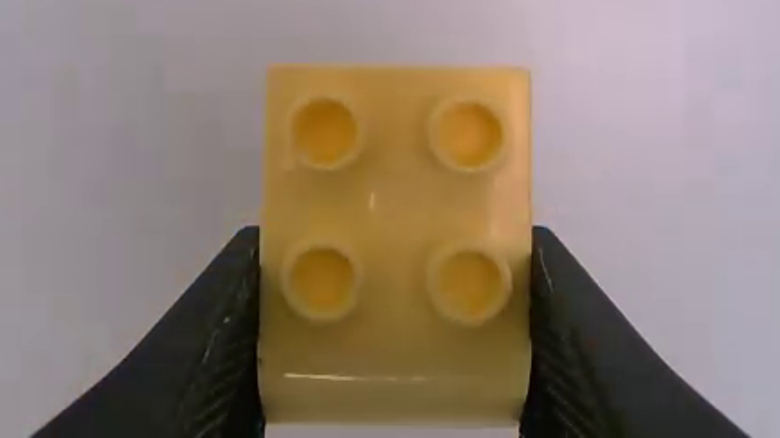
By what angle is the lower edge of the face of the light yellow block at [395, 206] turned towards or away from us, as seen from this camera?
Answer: 9° away
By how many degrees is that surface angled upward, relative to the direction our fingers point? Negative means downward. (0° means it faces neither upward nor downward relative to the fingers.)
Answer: 32
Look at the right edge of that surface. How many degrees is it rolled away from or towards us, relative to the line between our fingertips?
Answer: 3° towards
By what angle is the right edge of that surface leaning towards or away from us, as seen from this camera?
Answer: 2° towards
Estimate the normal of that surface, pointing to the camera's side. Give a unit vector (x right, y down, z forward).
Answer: [-0.05, 0.18, -0.98]
